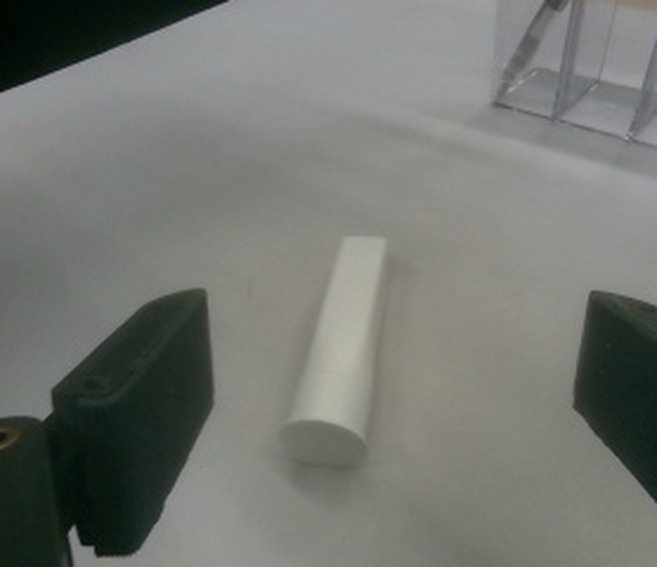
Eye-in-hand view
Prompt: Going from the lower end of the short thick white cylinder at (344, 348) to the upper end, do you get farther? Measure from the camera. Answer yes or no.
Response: Yes

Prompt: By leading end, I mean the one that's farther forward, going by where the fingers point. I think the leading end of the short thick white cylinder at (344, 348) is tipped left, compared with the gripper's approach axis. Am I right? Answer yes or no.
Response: No

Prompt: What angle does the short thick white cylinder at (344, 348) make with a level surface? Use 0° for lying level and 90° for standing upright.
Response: 3 degrees

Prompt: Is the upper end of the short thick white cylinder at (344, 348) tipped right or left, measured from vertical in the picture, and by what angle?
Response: 11 degrees right

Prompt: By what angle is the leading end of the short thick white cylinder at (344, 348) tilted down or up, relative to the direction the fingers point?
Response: 26 degrees up

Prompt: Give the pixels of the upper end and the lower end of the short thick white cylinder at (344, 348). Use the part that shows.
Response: (366, 236) and (322, 466)

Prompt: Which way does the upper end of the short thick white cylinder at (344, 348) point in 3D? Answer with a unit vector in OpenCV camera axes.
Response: [0.17, -0.68, 0.71]

